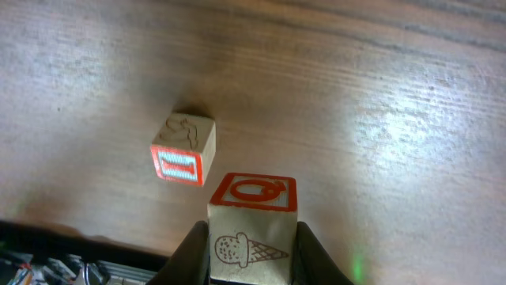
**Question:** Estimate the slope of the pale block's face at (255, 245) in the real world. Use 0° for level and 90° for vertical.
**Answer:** 34°

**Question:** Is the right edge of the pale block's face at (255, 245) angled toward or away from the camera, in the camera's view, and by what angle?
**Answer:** 5° toward

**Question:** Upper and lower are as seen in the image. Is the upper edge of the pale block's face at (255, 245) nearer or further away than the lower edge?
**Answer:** nearer

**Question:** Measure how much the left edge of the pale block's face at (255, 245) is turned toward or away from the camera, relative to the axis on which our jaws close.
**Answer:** 5° away

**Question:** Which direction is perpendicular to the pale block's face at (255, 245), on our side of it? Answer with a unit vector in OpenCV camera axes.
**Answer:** x=-0.09, y=0.17, z=-0.98

